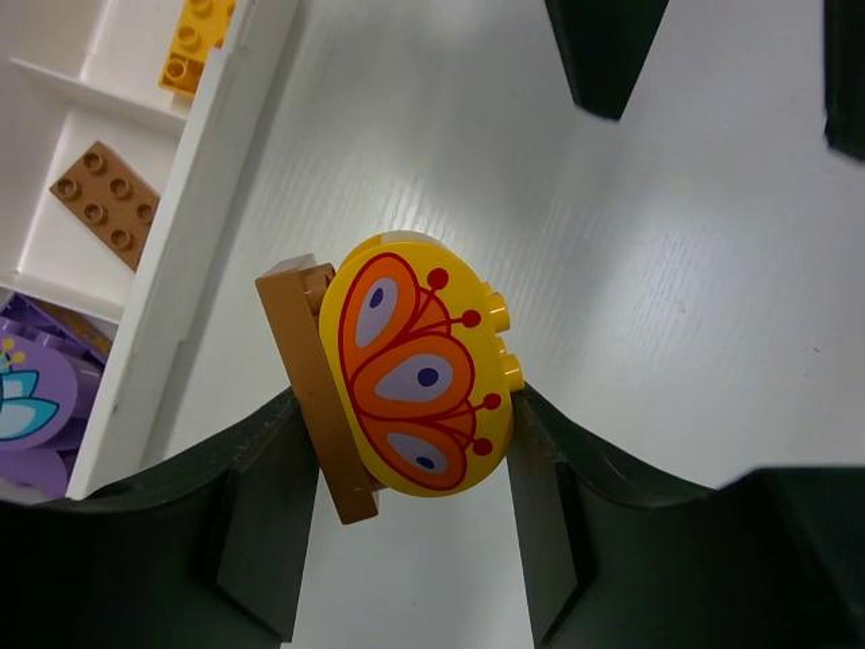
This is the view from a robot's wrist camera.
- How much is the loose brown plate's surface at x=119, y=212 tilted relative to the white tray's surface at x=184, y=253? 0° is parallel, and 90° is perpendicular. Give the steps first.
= Normal (right, down, forward): (0.04, 0.01, -1.00)
Other normal: (0.94, 0.31, 0.13)
Result: 85°
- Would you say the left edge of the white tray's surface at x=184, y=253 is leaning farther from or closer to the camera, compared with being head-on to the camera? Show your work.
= Normal (right, down, forward): (0.94, 0.31, 0.13)
Result: closer
